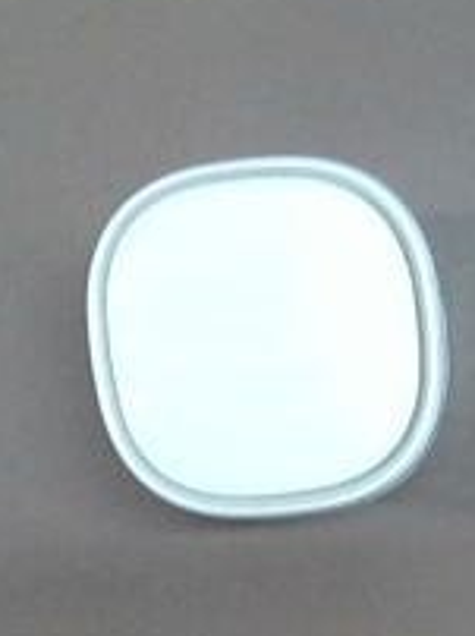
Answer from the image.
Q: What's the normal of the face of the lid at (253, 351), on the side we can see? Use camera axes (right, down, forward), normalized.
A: x=-0.16, y=-0.08, z=-0.98
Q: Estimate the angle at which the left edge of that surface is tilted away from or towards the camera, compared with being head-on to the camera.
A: away from the camera by 9°
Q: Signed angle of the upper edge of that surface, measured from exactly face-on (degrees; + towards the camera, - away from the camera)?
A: -3
